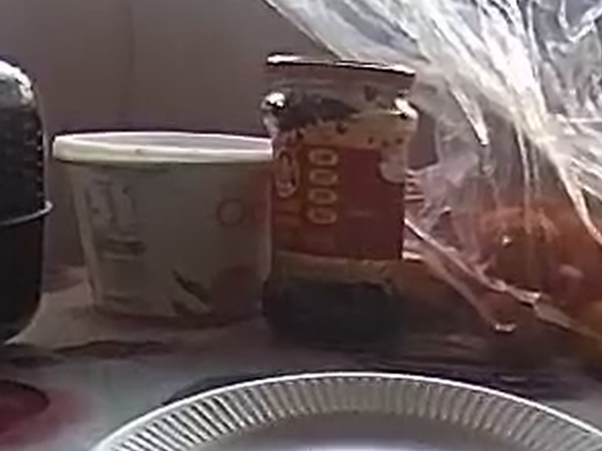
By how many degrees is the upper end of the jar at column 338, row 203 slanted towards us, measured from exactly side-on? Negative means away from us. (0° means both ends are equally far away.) 6
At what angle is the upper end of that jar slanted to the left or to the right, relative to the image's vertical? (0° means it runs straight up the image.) 1 deg to the right
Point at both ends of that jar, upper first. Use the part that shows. column 339, row 60 and column 333, row 348
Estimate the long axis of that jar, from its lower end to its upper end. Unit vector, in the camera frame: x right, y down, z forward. [0.04, -0.99, -0.13]
